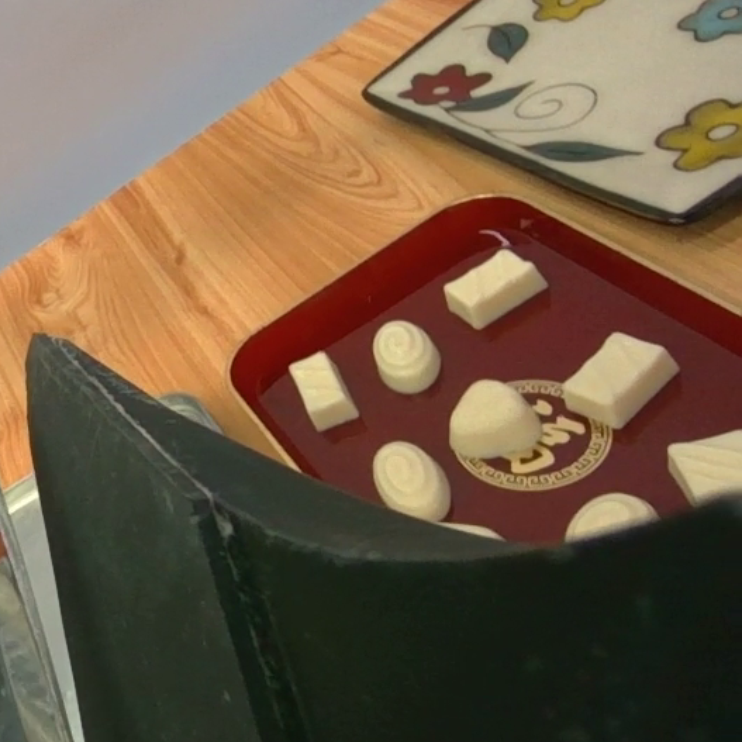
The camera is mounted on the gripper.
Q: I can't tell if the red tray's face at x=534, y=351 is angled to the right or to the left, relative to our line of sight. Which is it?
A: Left
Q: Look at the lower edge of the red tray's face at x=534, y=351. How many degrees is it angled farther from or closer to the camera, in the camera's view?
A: 39 degrees closer
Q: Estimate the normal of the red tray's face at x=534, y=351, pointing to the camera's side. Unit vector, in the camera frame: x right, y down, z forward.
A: (-0.32, -0.59, -0.74)
